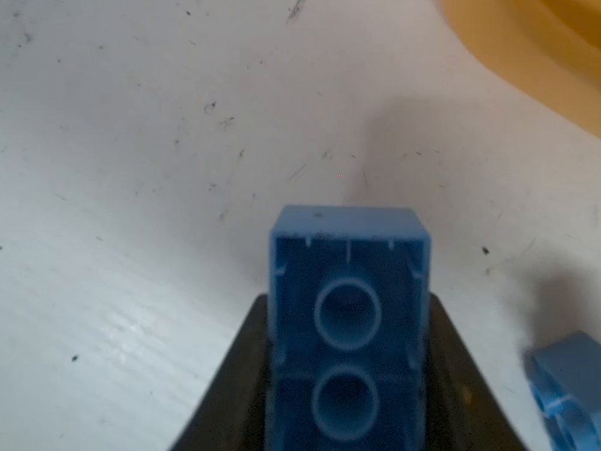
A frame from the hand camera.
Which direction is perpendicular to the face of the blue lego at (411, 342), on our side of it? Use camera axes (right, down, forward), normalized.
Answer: (-0.11, 0.13, -0.99)
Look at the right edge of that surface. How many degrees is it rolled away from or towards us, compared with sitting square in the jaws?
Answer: towards us by 1°
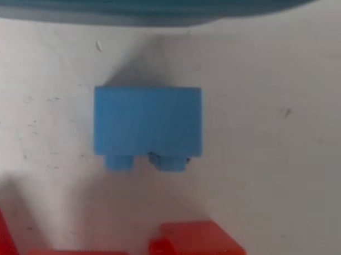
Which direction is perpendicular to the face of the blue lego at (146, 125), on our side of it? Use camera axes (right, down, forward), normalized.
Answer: (0.15, 0.05, -0.99)
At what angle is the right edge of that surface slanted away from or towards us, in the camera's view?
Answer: away from us by 5°
